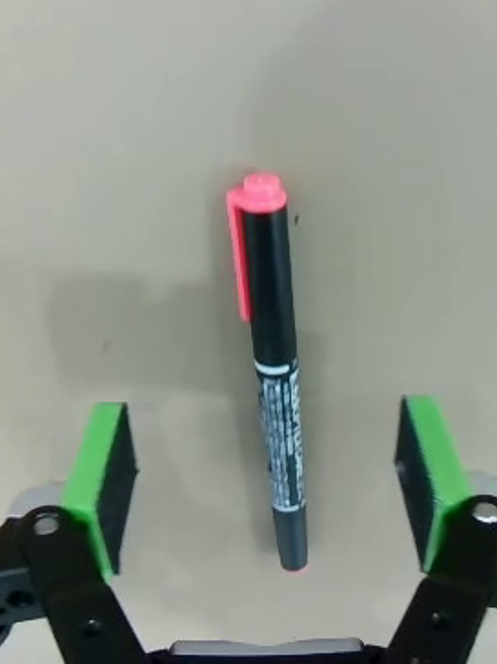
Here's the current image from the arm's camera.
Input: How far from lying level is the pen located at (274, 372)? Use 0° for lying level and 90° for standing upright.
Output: 0°
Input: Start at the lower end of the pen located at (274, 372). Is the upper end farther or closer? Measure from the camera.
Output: Closer
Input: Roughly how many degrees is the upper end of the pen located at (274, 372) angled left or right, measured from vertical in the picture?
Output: Left by 6°
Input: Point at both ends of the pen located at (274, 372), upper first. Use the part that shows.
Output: (252, 174) and (296, 570)
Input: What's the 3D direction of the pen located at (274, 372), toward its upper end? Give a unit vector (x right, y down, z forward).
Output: (-0.11, -0.83, -0.55)
